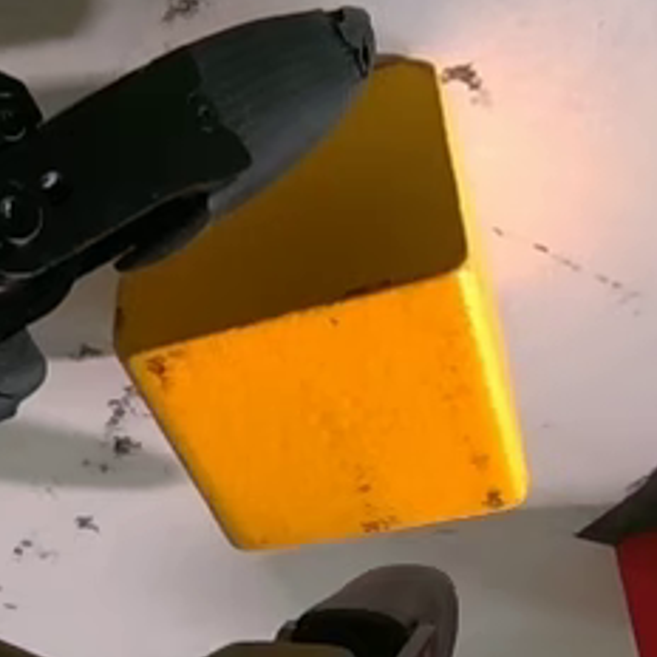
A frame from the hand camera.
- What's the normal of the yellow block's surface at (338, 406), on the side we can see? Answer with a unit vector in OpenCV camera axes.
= x=0.03, y=0.66, z=-0.75
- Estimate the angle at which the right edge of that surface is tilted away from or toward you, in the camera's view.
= 3° away.
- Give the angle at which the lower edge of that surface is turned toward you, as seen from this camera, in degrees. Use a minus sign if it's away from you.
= -45
